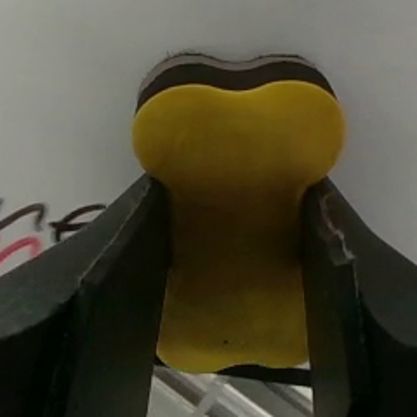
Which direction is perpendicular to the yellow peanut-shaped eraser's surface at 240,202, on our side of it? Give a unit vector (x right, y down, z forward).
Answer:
x=0.03, y=0.59, z=-0.80
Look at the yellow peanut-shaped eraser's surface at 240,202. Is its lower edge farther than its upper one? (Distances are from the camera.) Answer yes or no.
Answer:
yes
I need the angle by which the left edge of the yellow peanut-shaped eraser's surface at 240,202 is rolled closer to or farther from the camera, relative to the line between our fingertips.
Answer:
6° closer
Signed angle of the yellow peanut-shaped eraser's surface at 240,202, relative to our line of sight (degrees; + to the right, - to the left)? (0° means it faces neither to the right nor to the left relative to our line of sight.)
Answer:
5
